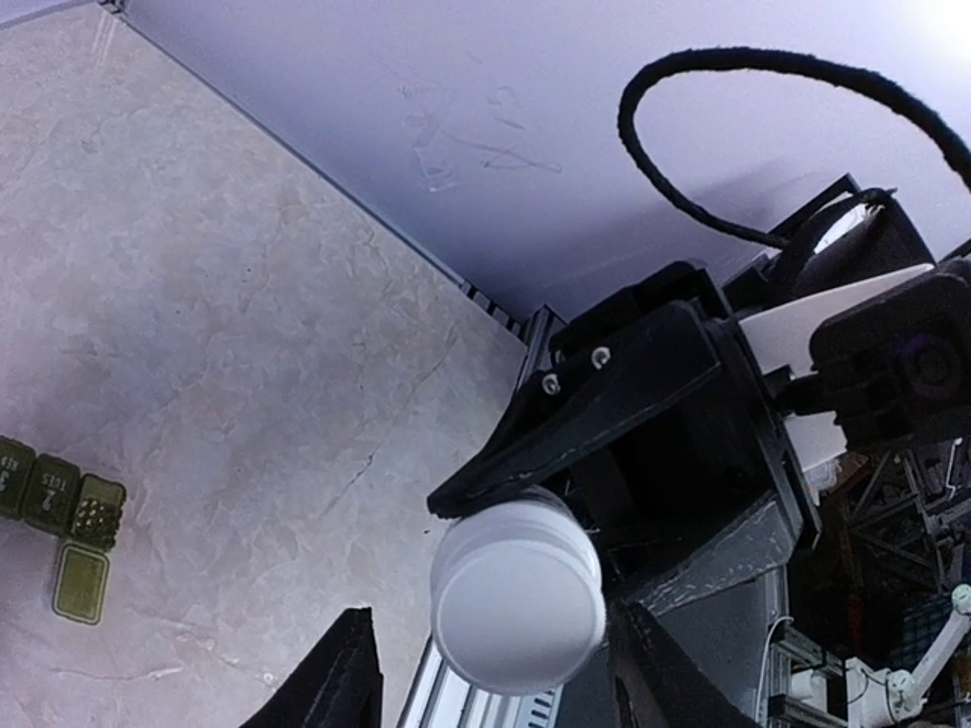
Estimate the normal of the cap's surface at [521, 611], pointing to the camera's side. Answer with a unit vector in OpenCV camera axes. x=0.00, y=-0.10, z=-1.00
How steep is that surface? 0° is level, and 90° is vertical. 48°
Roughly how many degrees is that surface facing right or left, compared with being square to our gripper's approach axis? 1° right
